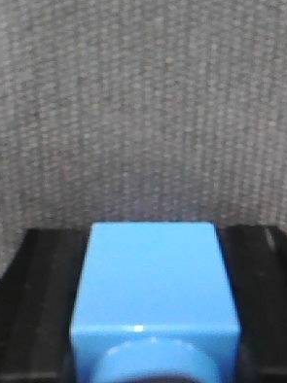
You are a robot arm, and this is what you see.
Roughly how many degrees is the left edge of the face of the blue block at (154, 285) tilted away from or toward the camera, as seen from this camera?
4 degrees toward
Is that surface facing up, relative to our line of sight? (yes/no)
Yes
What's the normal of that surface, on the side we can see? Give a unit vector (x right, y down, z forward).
[0.03, -0.87, -0.49]
